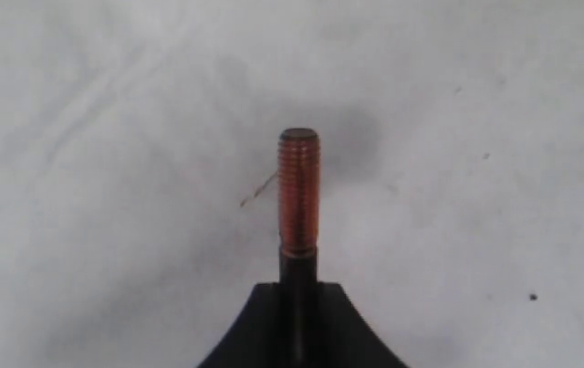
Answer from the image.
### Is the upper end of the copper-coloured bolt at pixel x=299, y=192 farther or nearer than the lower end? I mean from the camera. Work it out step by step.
Ends: upper x=299, y=128; lower x=298, y=257
Axis, lower to upper (right, down, forward): x=0.00, y=-0.97, z=-0.25
Result: nearer

